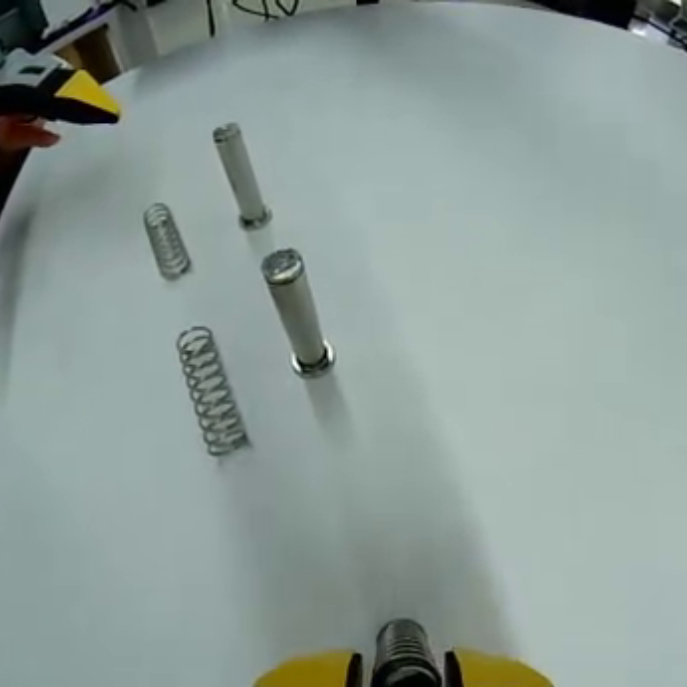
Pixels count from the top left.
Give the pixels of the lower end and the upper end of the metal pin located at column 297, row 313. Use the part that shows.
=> column 319, row 376 and column 276, row 250
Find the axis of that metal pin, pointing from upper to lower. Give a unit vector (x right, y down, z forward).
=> (0.10, 0.50, 0.86)
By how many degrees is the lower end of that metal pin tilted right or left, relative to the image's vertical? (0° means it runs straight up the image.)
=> 19° right
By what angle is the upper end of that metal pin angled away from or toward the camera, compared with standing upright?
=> 0°
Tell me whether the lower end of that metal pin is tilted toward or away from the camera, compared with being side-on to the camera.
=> Away from the camera
